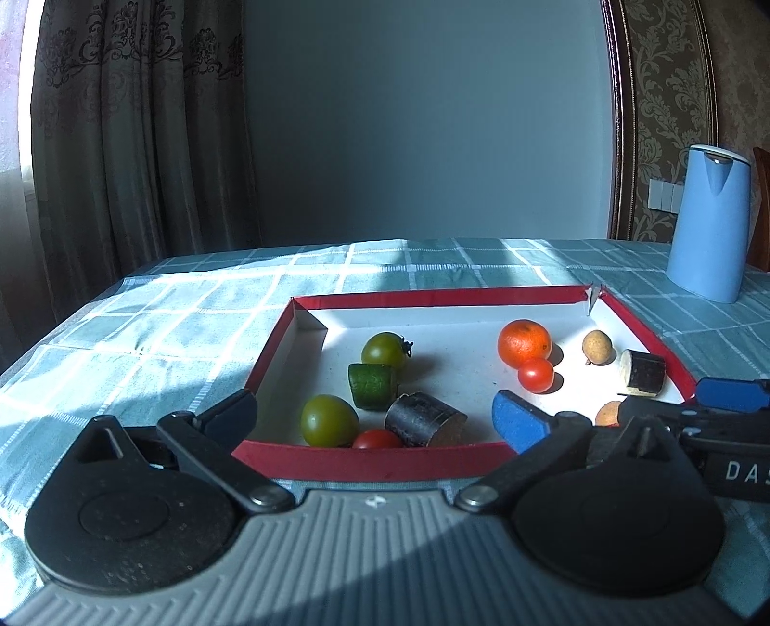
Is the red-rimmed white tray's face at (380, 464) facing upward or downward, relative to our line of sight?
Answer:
downward
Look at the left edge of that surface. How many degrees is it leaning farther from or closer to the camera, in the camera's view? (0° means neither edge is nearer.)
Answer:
2° farther from the camera
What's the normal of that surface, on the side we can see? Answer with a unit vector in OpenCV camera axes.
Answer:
x=0.00, y=0.50, z=-0.86
